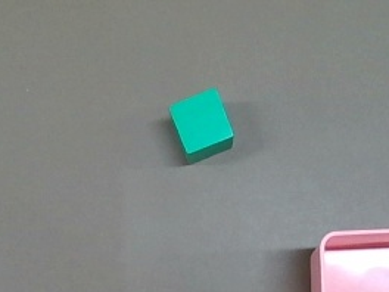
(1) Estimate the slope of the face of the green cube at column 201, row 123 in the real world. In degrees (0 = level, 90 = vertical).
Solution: 3 degrees
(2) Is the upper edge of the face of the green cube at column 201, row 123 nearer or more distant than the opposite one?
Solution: more distant
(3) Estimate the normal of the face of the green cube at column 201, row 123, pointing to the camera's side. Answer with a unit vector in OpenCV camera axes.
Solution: (-0.08, -0.23, -0.97)
